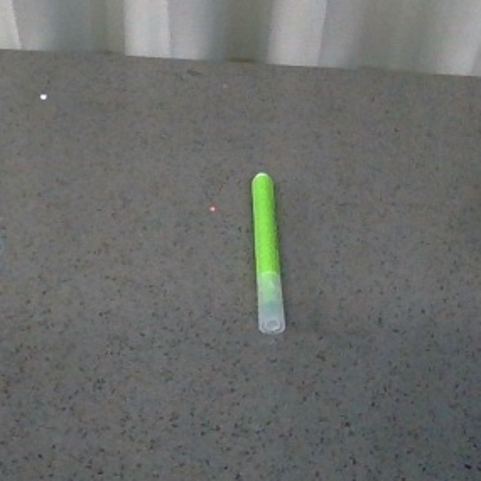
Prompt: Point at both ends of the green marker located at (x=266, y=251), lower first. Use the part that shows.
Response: (x=272, y=333) and (x=261, y=173)

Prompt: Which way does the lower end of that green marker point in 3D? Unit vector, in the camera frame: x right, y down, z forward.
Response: (0.01, 0.74, -0.68)

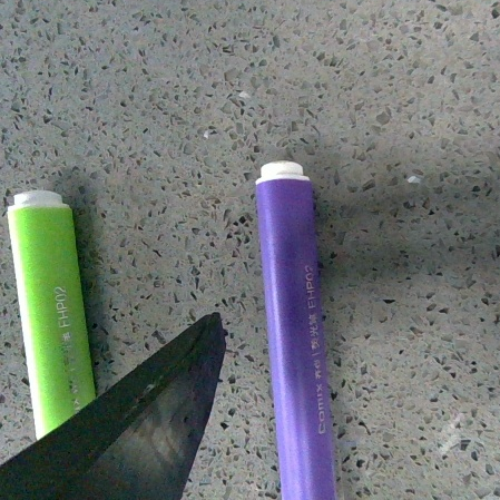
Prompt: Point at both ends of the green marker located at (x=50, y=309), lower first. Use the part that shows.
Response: (x=68, y=429) and (x=34, y=191)

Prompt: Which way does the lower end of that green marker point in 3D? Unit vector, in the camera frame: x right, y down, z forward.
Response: (0.14, 0.99, -0.02)

